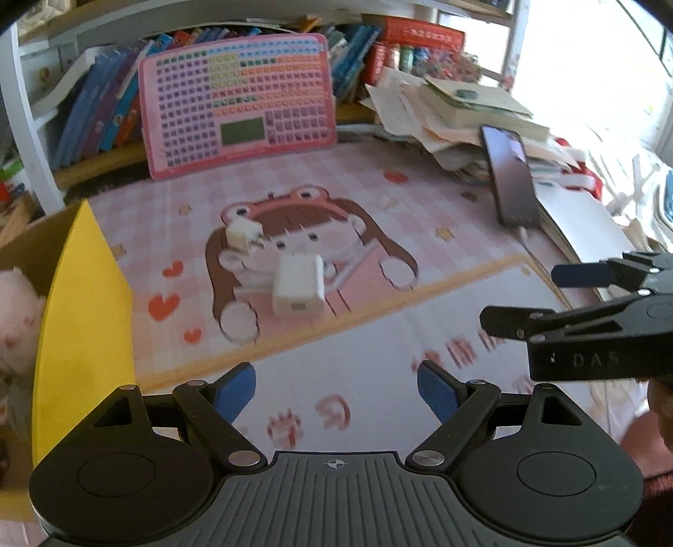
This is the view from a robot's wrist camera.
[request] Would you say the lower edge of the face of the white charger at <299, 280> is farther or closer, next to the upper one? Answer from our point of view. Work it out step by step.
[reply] Normal (right, down, forward): x=0.06, y=-0.68, z=-0.73
Result: Closer.
